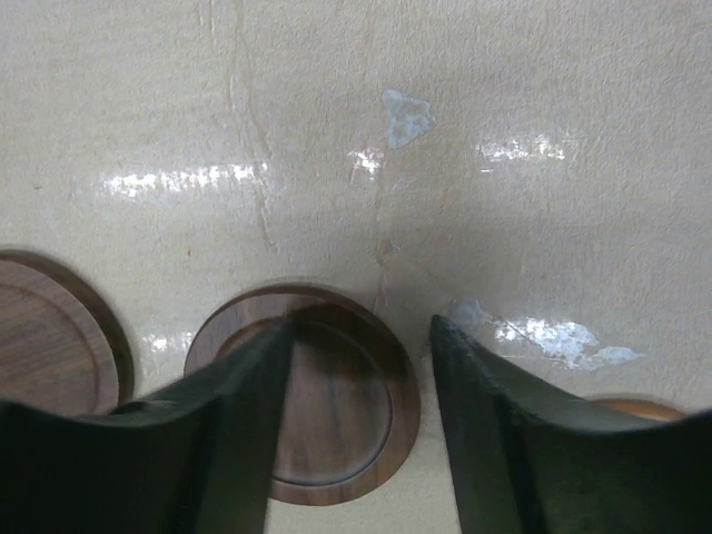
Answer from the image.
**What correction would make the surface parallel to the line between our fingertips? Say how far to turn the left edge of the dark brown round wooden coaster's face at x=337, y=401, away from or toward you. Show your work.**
Normal (right, down, forward): (-0.16, 0.22, -0.96)
Line between the fingertips: (1.00, 0.00, -0.02)
Result: Turn it 8 degrees toward me

